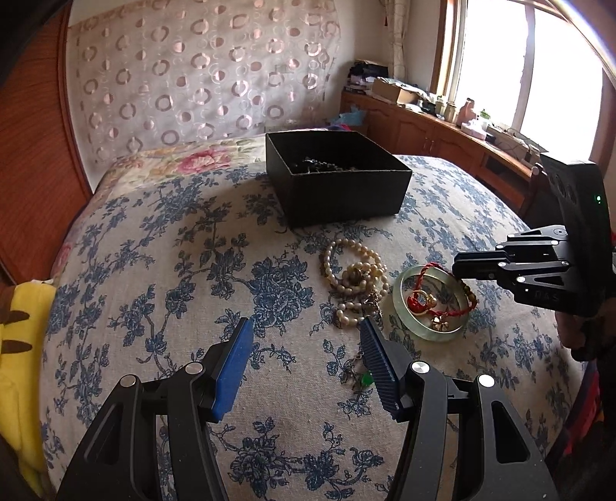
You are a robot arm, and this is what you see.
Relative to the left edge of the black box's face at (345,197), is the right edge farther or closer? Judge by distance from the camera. farther
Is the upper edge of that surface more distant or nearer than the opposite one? nearer
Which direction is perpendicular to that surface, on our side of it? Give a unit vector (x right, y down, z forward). x=0.31, y=0.69, z=-0.65
